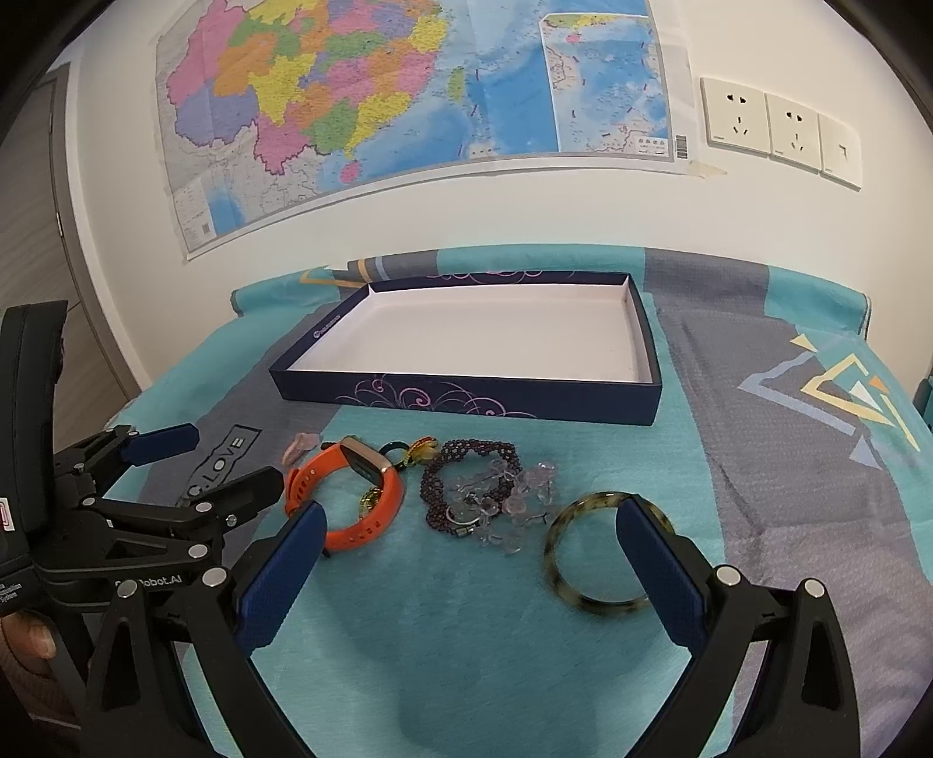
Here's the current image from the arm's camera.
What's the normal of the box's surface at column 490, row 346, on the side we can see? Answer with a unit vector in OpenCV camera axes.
(-0.15, -0.80, -0.59)
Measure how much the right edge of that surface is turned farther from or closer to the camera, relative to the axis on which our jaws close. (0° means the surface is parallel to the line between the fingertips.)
Closer by 9°
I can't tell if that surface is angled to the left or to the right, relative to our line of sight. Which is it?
Left
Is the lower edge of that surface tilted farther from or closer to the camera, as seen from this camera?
Closer
